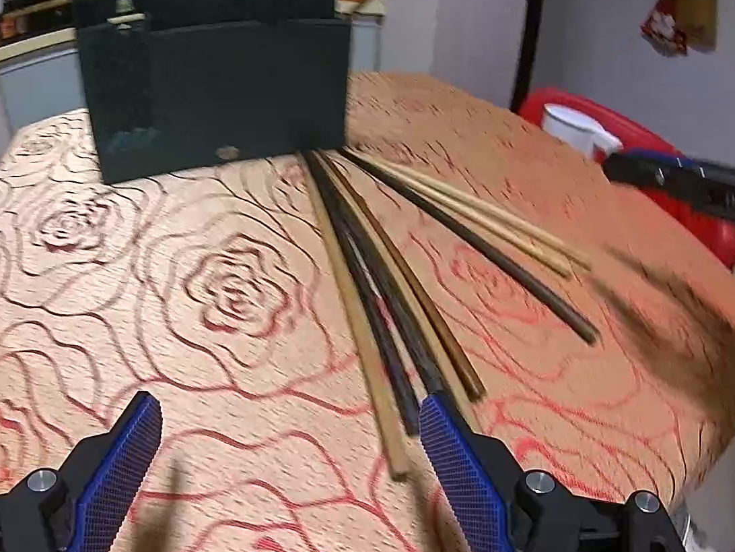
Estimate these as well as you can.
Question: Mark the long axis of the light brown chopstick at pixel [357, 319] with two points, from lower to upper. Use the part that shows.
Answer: [405, 479] and [302, 160]

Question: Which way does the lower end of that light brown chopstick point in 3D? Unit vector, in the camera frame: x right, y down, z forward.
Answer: x=0.26, y=0.64, z=-0.72

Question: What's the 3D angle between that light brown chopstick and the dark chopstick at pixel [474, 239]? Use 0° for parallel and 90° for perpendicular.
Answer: 21 deg.

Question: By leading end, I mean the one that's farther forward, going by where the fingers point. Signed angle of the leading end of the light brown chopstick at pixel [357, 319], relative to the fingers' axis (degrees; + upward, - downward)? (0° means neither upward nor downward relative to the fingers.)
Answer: 27

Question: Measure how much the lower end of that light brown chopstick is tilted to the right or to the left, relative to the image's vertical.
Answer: 18 deg to the right.

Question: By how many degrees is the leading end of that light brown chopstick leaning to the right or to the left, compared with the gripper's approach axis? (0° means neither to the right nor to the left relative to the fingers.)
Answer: 7 deg to the left.

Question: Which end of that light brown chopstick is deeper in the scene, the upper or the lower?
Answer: The upper end.

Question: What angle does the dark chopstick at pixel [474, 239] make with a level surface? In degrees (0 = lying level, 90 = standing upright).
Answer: 0 deg.

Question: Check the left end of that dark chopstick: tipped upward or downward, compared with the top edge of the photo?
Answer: Upward.

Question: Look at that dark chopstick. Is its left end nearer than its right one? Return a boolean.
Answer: False

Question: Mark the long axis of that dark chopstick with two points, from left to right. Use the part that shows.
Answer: [340, 150] and [597, 341]

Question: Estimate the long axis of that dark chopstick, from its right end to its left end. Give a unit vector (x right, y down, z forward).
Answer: x=-0.59, y=-0.56, z=0.58

